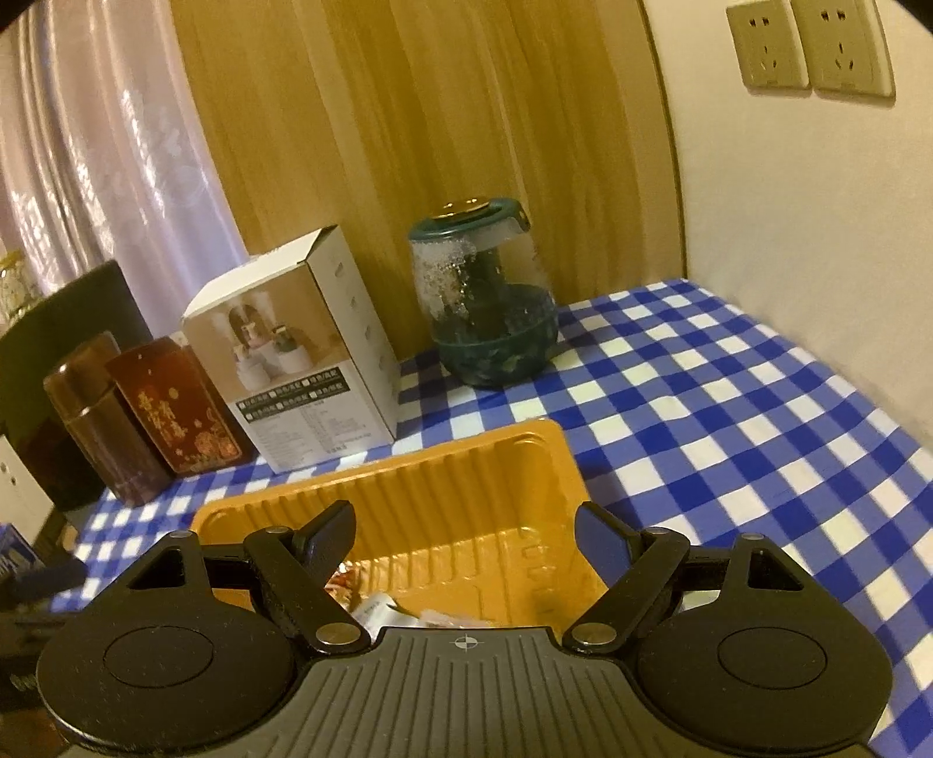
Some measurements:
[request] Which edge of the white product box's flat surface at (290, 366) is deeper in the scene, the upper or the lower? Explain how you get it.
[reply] Normal (right, down, forward): (0.08, 0.52, -0.85)
Result: Lower
